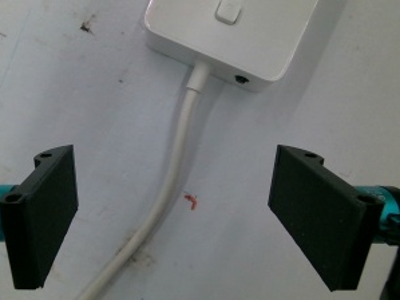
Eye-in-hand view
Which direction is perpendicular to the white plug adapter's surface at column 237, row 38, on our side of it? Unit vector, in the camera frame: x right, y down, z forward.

x=0.13, y=0.01, z=-0.99

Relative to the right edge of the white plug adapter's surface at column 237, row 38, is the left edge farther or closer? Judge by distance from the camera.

Closer.

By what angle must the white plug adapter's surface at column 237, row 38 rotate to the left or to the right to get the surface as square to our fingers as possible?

Turn it right by 2°.

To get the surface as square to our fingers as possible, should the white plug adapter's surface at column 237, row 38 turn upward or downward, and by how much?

Turn it down by 15°.

